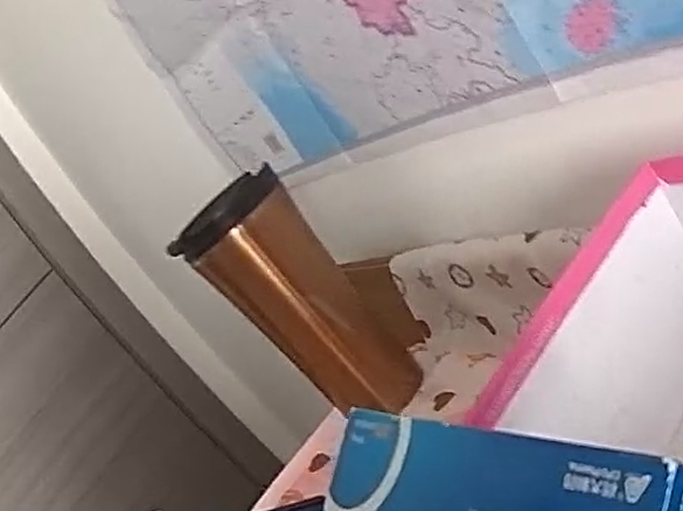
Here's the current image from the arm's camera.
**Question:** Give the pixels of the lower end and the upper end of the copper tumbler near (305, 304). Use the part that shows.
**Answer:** (400, 409) and (213, 198)

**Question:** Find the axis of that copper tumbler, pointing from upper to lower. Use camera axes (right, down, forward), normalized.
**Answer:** (0.61, 0.73, 0.33)

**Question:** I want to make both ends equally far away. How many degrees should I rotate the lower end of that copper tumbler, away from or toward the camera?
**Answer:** Turn it 21° toward the camera

